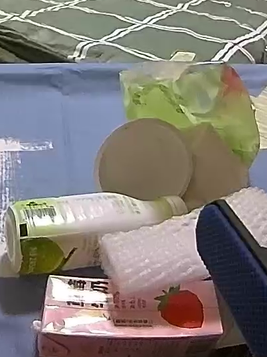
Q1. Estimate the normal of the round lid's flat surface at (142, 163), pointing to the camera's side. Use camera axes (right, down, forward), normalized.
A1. (0.28, 0.19, -0.94)

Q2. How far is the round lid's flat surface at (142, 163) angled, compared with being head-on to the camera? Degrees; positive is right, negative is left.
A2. 18

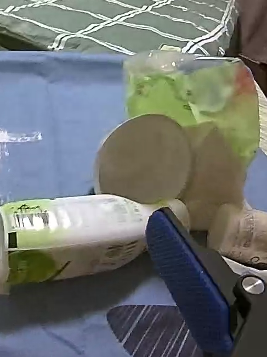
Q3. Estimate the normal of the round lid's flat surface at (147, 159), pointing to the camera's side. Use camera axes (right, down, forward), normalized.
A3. (0.38, 0.28, -0.88)

